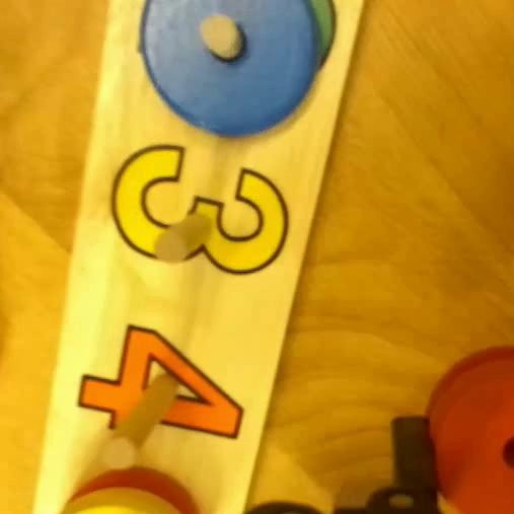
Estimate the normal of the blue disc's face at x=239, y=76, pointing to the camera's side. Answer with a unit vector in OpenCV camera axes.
x=-0.06, y=0.31, z=-0.95
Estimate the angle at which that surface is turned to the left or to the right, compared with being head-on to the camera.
to the left by 5°
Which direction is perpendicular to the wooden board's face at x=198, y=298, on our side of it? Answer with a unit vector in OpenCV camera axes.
x=-0.07, y=0.17, z=-0.98
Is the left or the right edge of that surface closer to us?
the right edge
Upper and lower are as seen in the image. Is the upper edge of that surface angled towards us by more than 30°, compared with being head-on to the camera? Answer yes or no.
no
